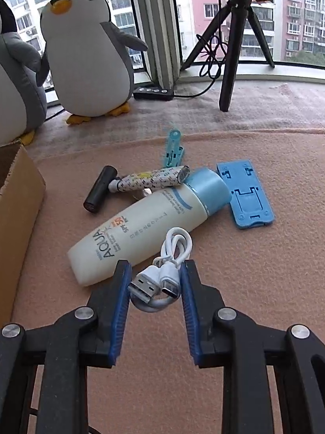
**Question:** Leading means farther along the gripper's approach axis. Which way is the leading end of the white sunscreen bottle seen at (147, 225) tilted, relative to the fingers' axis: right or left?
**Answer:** right

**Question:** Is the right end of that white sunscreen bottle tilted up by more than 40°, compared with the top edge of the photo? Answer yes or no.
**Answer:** no

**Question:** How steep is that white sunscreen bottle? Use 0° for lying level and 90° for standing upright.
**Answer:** 4°

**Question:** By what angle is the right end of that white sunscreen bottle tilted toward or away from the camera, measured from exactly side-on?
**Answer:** 7° away from the camera

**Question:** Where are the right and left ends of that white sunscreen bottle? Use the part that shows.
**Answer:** (222, 179) and (71, 270)

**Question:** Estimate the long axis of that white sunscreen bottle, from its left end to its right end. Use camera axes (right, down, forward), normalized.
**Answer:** [0.84, -0.51, 0.18]

